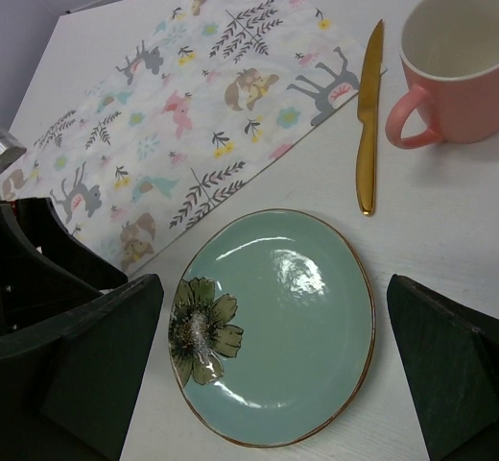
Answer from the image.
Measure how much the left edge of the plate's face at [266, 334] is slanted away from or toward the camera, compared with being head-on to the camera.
22 degrees away from the camera.
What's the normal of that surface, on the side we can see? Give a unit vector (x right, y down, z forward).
[-0.42, -0.30, -0.86]
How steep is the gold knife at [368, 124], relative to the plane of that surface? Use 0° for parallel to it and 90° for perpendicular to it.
1 degree.
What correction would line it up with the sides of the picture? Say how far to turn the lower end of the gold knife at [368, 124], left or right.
Turn it 2 degrees right.
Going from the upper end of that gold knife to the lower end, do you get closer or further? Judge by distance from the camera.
Closer.
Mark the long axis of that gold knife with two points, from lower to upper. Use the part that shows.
[364, 215] and [373, 21]
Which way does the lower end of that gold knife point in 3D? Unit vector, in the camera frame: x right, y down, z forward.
[-0.14, 0.95, -0.29]
